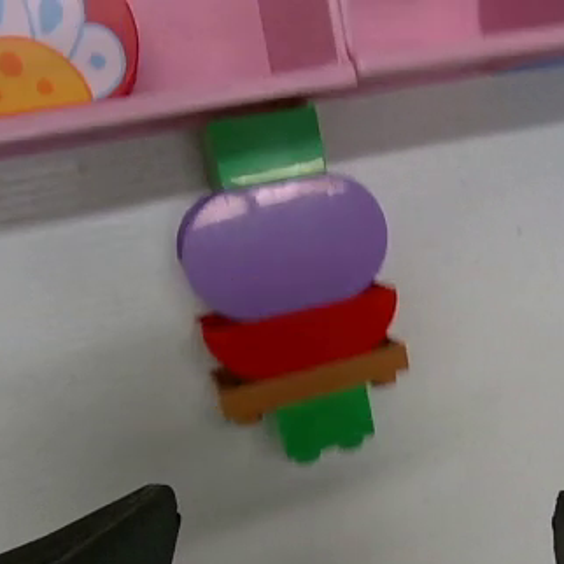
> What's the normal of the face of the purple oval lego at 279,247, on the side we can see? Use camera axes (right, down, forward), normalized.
(0.19, 0.11, -0.98)
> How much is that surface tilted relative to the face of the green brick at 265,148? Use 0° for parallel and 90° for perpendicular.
1 degree
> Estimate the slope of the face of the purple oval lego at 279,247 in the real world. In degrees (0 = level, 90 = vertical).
0 degrees
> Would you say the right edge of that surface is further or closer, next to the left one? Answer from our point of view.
further
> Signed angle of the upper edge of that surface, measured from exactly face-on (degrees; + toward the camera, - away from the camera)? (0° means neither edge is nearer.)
4
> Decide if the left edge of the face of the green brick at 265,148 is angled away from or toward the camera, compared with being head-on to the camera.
toward
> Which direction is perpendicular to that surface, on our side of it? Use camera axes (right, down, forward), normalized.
(0.18, 0.11, -0.98)
